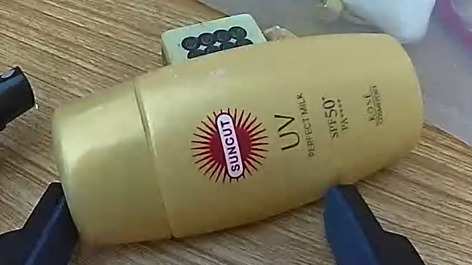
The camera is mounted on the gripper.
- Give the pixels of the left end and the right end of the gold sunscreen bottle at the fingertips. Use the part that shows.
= (62,186) and (418,84)
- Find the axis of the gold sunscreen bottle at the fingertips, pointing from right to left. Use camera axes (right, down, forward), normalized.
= (-0.95, 0.27, -0.18)
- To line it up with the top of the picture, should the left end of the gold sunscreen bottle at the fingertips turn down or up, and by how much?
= turn it 16° up
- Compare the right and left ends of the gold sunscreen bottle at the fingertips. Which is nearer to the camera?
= left
